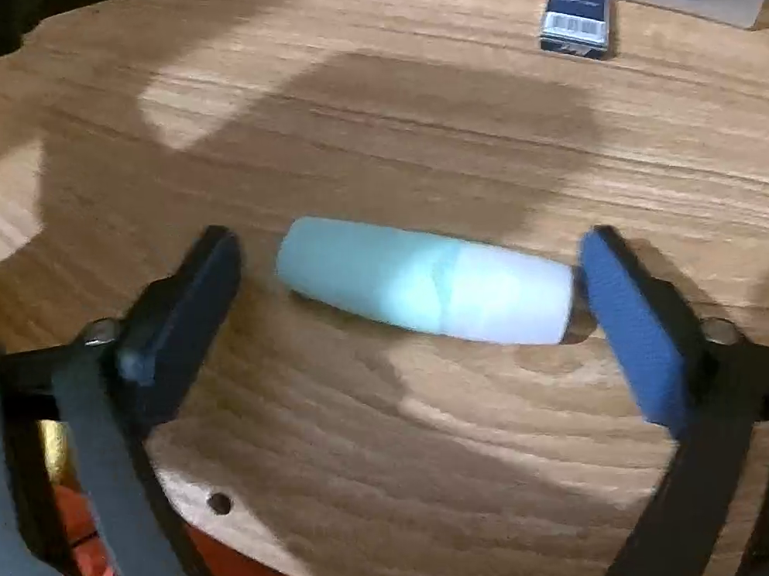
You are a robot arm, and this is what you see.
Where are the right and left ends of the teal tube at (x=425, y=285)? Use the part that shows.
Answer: (x=574, y=310) and (x=278, y=248)
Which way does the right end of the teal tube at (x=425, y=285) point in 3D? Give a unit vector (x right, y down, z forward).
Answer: [0.94, 0.23, -0.24]
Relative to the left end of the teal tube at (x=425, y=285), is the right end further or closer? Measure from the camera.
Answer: closer
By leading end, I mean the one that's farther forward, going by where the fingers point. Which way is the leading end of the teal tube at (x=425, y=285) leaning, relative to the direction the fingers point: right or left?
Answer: left
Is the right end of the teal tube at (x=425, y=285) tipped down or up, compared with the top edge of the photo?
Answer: down
